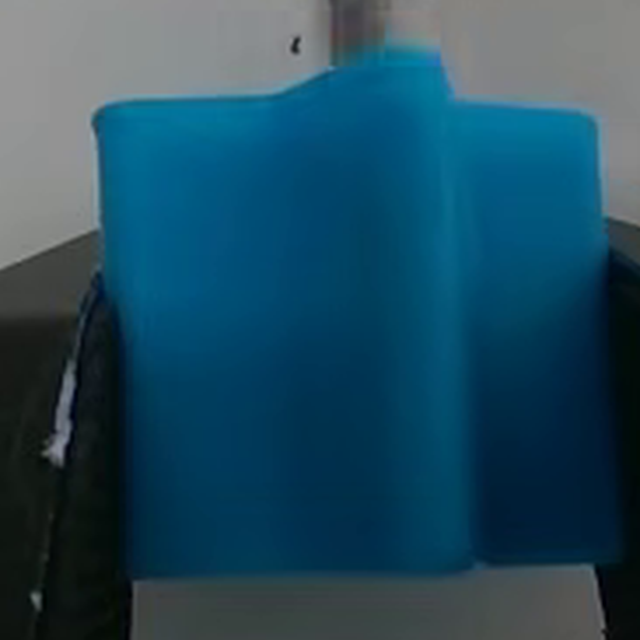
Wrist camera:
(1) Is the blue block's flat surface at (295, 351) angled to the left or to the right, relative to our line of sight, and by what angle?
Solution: Left by 16 deg
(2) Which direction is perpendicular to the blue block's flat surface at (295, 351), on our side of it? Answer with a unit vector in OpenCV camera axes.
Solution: (-0.25, 0.00, -0.97)
